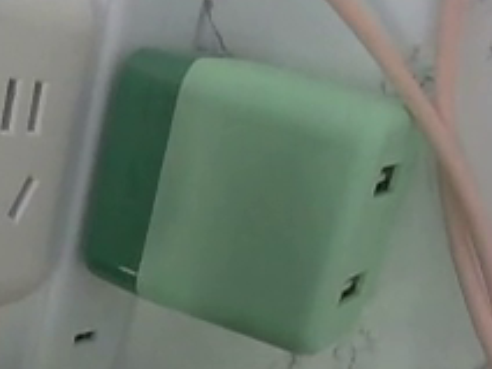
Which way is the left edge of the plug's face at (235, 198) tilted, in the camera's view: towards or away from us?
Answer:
Away
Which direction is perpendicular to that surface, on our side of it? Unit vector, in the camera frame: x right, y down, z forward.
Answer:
x=-0.37, y=0.03, z=-0.93
